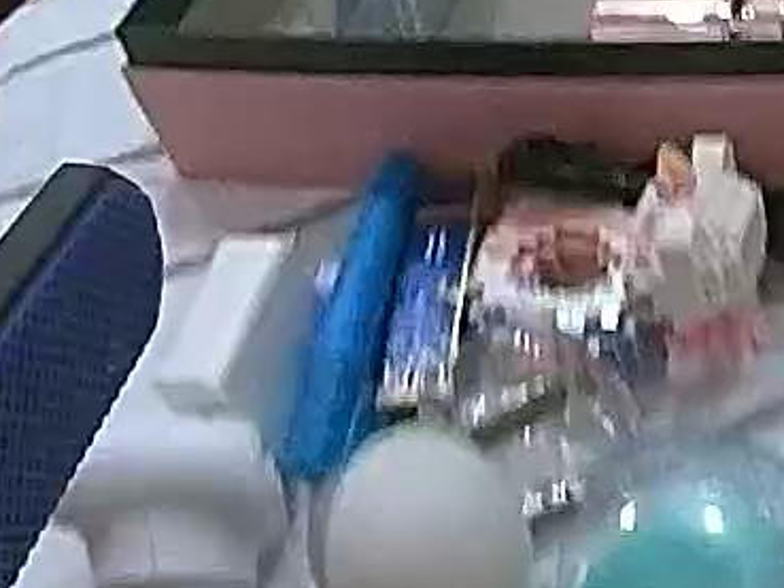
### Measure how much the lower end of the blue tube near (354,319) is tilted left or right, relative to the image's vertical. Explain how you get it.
Ends: lower (307,484); upper (404,154)
Result: left by 16 degrees

